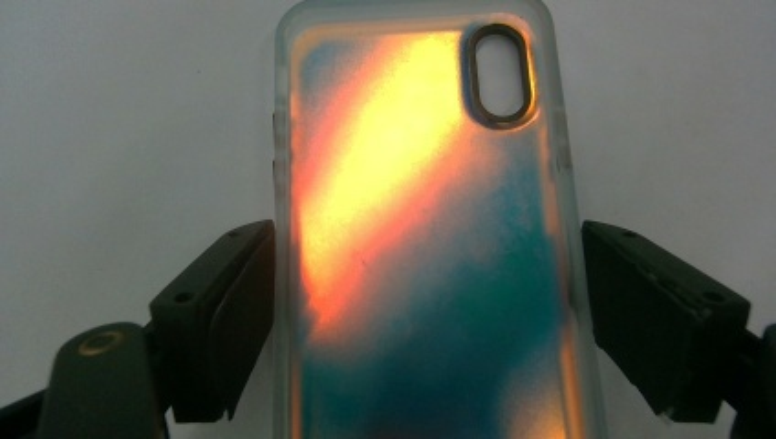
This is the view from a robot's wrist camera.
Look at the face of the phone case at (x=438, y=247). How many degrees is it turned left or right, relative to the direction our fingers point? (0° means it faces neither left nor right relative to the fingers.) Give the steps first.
Normal (right, down, forward): (-0.04, -0.10, -0.99)
Fingers: (0.00, -0.30, 0.95)
Result: 3° left

